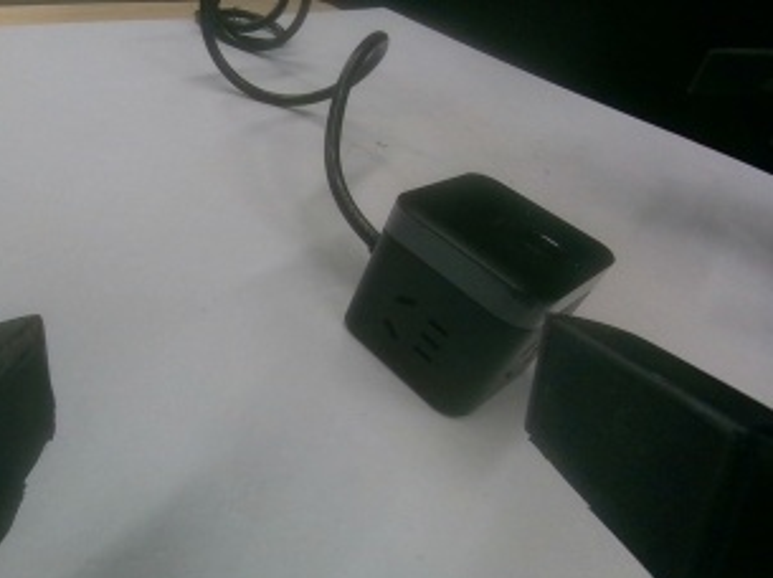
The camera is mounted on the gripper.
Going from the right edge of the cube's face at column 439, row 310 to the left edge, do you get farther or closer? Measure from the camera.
farther

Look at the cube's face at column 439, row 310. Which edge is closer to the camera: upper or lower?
the upper edge

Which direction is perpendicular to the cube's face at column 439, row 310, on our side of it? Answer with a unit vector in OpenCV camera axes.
(-0.58, 0.28, -0.76)

